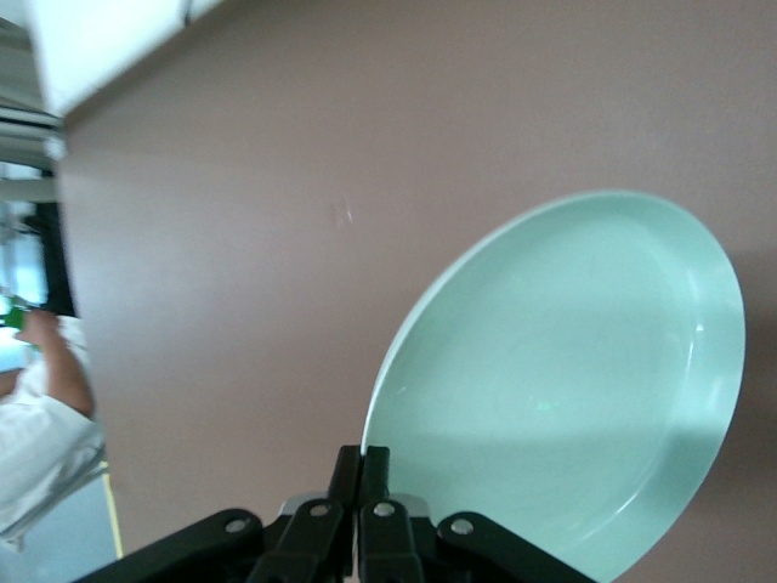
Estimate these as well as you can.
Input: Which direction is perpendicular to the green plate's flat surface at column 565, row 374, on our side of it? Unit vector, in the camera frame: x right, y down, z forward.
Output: x=0.23, y=0.26, z=-0.94
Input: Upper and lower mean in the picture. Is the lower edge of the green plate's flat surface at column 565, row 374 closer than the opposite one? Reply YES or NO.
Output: NO
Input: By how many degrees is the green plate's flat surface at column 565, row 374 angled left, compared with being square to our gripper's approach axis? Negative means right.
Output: -14
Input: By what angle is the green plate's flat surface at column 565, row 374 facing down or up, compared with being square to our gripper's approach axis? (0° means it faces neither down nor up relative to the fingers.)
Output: 11° down
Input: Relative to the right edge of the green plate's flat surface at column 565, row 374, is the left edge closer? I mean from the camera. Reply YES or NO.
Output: YES
